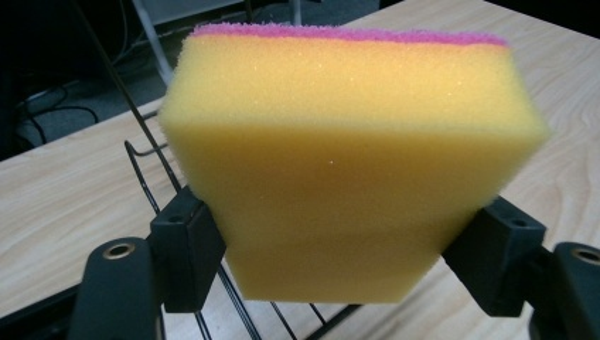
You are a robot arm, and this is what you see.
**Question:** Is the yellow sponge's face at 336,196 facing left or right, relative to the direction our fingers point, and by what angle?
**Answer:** Left by 3°

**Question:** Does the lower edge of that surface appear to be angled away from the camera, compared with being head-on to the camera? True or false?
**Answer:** True

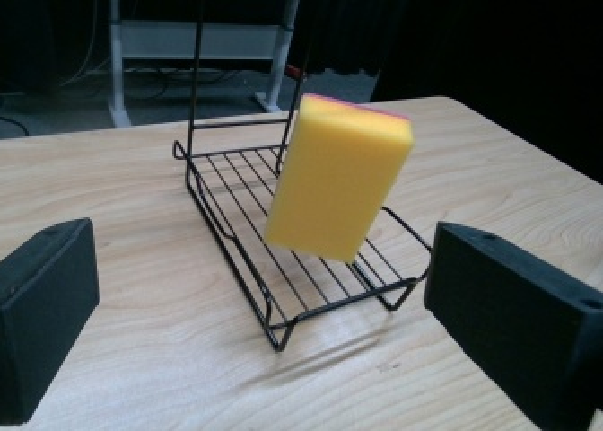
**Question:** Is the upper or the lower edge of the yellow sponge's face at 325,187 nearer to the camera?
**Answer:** Upper

